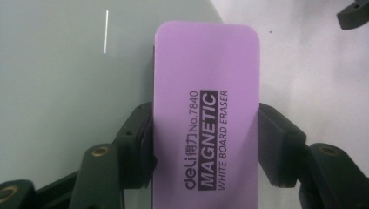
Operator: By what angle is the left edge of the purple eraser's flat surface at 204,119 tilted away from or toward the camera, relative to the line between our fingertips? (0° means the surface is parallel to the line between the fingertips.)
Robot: 5 degrees toward the camera.
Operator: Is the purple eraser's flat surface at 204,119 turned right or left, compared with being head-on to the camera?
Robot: Right.
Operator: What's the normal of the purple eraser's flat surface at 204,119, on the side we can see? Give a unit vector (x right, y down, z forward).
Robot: (0.08, -0.04, -1.00)
